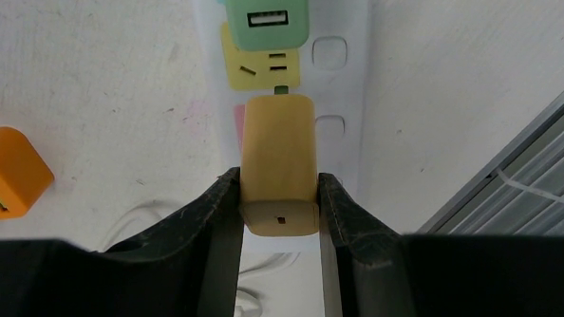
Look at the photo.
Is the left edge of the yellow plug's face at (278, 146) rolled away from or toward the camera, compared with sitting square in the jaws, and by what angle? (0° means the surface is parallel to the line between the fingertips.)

0 deg.

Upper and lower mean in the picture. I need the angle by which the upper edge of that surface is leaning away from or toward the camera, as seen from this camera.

27 deg away.

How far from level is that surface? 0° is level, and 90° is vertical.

65 deg.

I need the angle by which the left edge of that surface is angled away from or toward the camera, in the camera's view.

3 deg away.

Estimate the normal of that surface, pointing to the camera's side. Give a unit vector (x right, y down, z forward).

x=-0.04, y=-0.43, z=-0.90

